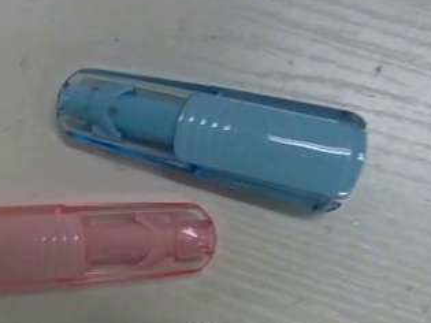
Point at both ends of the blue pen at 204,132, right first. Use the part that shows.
360,172 and 58,96
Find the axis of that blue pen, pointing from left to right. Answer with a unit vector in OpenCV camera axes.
(0.96, 0.27, -0.10)
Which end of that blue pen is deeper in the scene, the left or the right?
Left
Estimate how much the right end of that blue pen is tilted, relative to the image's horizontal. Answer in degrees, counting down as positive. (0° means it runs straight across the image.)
14
